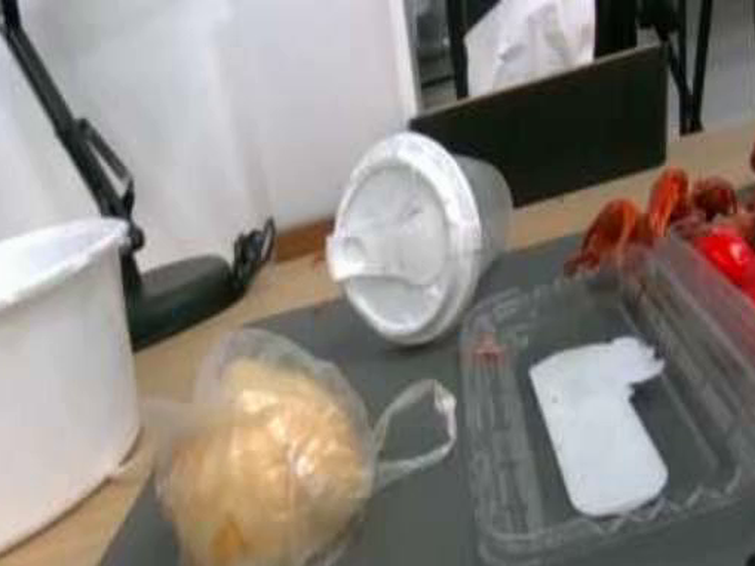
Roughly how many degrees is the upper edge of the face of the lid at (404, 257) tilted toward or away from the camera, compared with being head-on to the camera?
toward the camera by 8 degrees
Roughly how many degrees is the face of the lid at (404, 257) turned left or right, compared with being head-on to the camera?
left by 23 degrees
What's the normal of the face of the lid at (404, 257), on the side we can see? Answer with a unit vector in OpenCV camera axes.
(-0.42, 0.15, -0.89)
